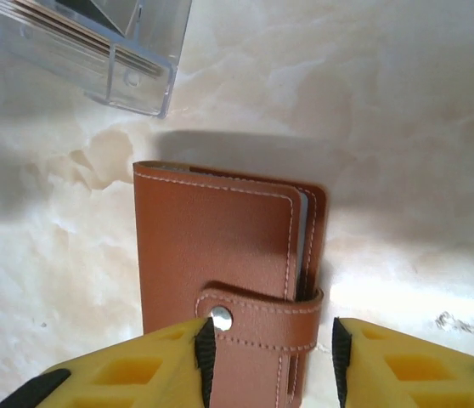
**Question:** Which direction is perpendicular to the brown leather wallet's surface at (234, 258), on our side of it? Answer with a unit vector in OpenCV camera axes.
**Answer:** (-0.45, 0.24, -0.86)

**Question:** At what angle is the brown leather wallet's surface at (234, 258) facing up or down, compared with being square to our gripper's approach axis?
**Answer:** 10° up.

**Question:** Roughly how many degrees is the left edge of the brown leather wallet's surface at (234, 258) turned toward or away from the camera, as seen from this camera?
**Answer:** 29° away from the camera.

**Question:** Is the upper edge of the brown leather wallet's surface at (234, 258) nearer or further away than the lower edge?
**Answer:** Nearer.

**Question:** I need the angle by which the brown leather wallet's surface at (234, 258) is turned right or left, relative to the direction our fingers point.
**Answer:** 22° left.

